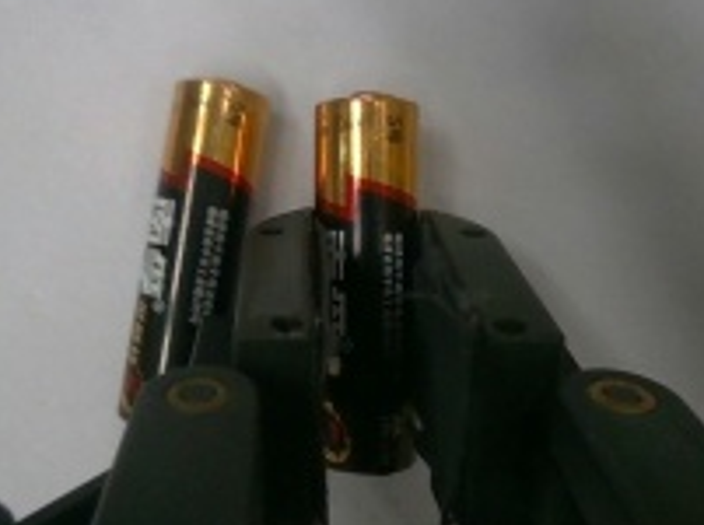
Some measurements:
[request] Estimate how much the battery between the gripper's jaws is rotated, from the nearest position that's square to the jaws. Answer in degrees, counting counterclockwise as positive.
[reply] 0
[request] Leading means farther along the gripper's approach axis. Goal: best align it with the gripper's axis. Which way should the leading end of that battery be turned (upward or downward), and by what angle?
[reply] Turn it down by 70°
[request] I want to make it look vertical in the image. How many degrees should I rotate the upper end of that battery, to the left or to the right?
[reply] 0°
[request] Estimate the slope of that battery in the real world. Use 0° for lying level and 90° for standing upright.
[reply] 1°
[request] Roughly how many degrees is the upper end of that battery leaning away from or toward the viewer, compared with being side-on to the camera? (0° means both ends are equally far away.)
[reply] Toward by 1°
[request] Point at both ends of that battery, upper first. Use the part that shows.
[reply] (x=367, y=92) and (x=364, y=471)
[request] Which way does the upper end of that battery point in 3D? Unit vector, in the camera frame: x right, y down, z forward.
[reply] x=0.01, y=-1.00, z=0.00
